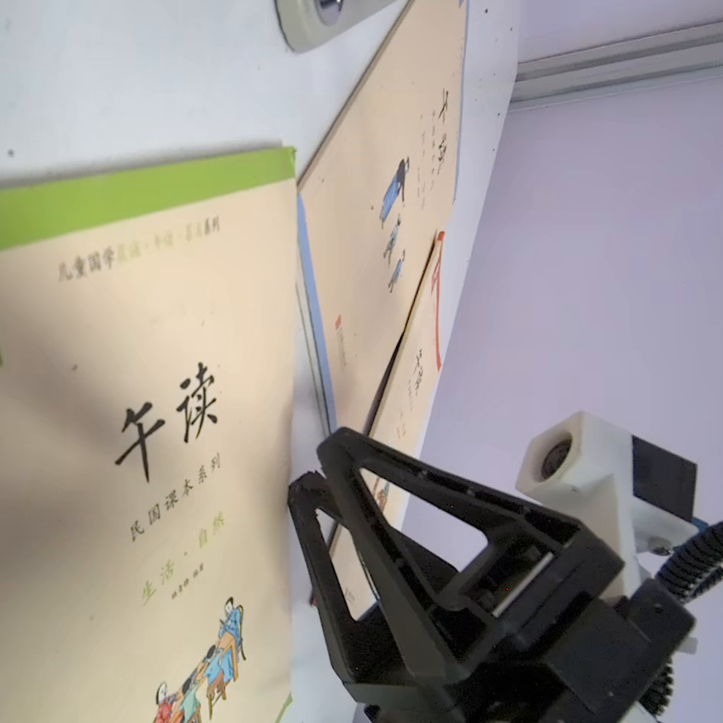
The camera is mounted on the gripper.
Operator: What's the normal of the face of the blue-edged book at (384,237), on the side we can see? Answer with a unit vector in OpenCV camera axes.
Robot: (0.96, 0.14, -0.24)
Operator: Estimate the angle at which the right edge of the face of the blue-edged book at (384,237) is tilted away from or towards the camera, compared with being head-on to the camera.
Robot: 76° away from the camera.
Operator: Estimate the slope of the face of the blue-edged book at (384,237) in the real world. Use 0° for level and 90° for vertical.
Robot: 2°.
